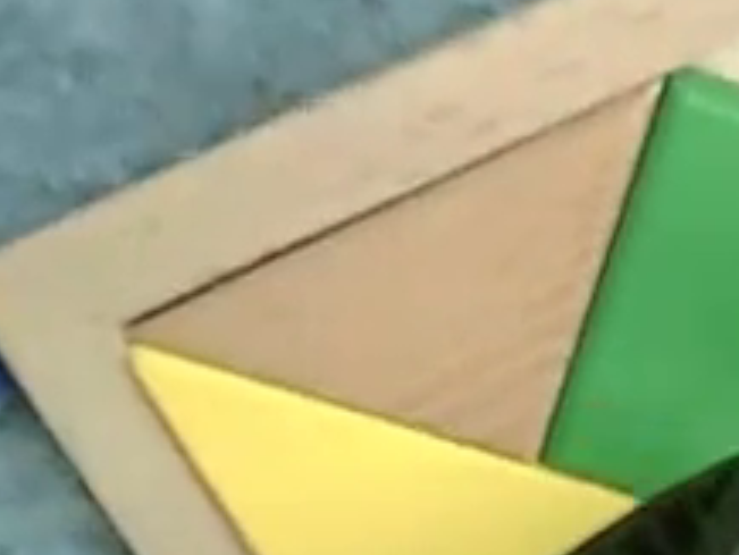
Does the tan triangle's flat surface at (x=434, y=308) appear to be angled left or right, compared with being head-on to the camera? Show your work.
Normal (right, down, forward): (-0.26, 0.30, -0.92)
Result: left
